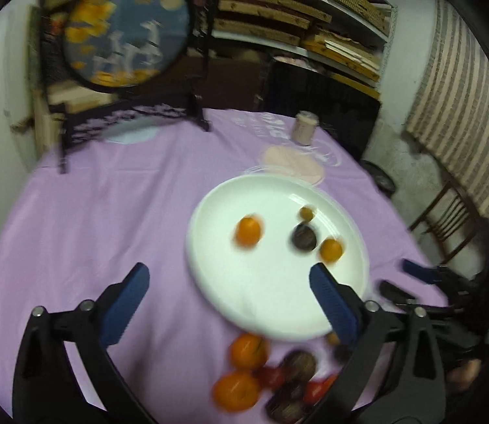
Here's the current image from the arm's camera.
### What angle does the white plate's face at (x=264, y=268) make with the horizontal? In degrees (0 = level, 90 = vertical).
2 degrees

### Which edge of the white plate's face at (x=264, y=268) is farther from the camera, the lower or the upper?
the upper edge

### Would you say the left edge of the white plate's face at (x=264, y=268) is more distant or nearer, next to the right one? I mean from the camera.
nearer

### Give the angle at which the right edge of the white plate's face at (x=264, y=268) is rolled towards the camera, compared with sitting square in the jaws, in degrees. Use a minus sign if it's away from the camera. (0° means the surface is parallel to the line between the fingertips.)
-9

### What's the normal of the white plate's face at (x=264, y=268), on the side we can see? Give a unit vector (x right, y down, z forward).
(0.22, -0.65, -0.72)

